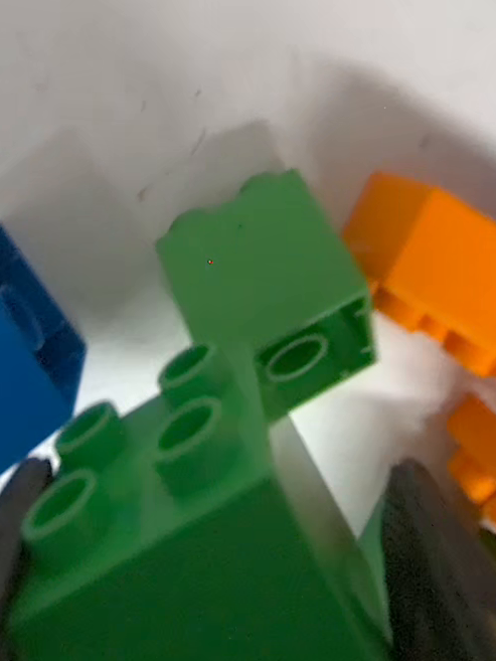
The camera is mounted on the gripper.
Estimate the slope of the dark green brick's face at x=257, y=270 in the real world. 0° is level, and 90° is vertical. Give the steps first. Normal (right, down, forward): x=-0.24, y=-0.46, z=-0.85
Up: x=0.15, y=0.30, z=-0.94
Result: 51°
